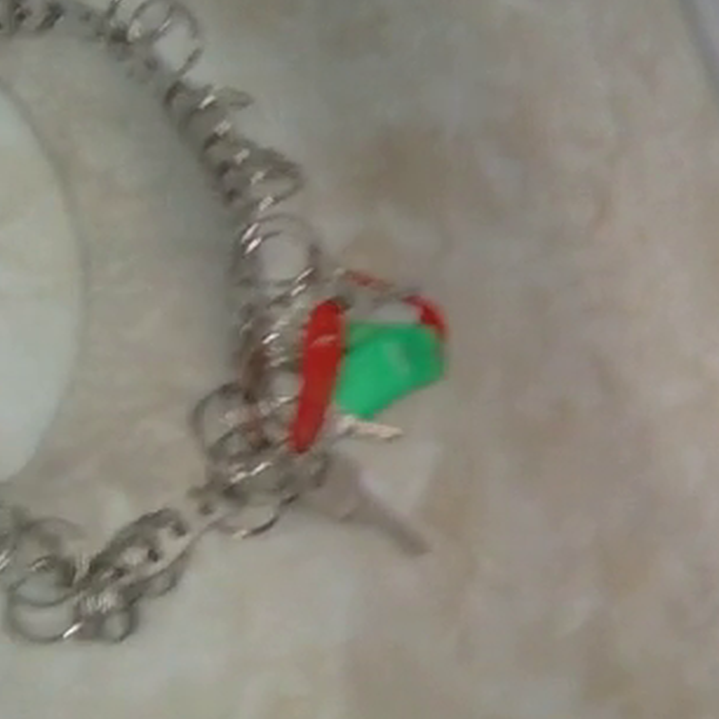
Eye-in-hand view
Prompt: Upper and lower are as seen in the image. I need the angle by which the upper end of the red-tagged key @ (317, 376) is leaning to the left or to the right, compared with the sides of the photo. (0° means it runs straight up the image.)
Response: 10 degrees right

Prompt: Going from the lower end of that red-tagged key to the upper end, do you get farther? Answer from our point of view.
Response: no

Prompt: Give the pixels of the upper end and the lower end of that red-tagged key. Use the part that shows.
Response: (331, 300) and (304, 453)

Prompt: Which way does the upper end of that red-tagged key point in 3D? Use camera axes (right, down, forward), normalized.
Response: x=0.18, y=-0.93, z=-0.32

